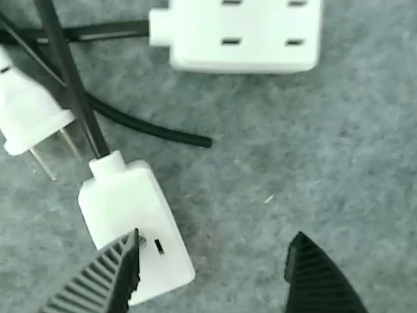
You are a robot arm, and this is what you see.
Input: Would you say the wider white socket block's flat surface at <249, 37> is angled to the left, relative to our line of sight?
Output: No
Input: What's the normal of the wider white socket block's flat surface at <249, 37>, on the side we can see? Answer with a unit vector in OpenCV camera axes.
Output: (0.17, 0.15, -0.97)
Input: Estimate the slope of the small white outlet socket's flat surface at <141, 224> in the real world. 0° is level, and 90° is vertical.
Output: 3 degrees
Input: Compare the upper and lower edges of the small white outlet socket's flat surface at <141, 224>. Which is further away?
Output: Lower
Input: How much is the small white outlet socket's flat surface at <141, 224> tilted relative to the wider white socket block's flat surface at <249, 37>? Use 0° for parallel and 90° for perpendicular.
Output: 2 degrees
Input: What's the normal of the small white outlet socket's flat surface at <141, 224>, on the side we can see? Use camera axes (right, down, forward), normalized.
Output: (0.20, 0.12, -0.97)
